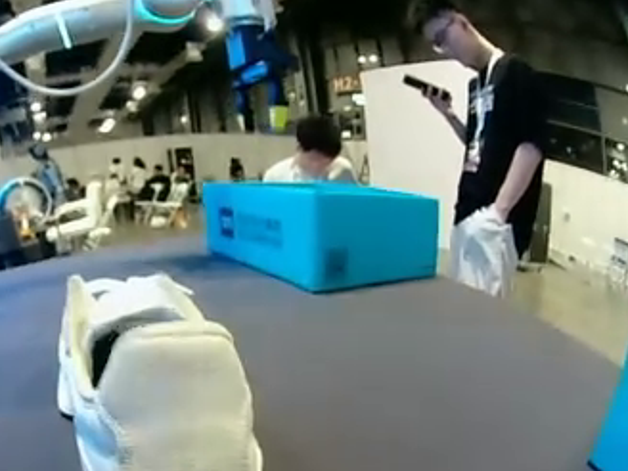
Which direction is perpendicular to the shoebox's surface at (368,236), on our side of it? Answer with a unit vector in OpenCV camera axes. x=0.62, y=0.15, z=-0.77
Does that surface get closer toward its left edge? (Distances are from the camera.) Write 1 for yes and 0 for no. 1
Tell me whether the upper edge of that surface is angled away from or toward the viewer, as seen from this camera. toward
